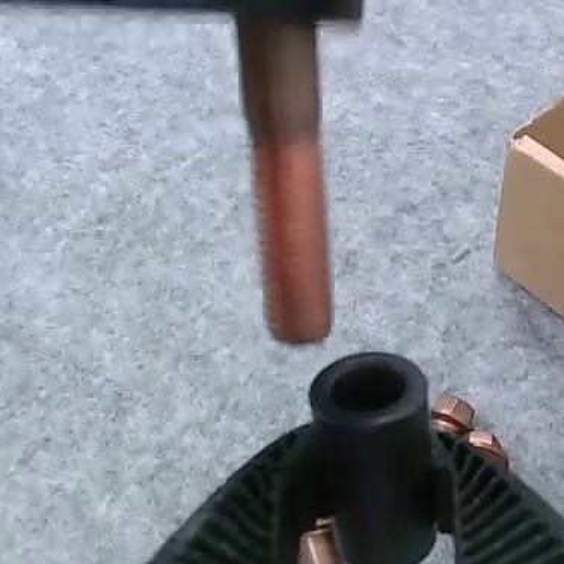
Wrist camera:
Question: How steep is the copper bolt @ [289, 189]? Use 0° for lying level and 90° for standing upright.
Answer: 63°.

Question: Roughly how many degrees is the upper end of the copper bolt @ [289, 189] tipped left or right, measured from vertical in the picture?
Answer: Left by 5°.

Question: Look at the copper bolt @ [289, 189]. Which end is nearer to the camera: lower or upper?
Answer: Upper.

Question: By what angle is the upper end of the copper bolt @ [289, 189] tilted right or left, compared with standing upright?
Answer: Right by 8°.

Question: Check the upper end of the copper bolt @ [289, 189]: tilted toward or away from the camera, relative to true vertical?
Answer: Away.

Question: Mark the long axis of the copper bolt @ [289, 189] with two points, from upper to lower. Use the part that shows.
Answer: [273, 17] and [303, 342]

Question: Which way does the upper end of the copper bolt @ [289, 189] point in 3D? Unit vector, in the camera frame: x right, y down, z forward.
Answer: (-0.08, -0.90, -0.43)

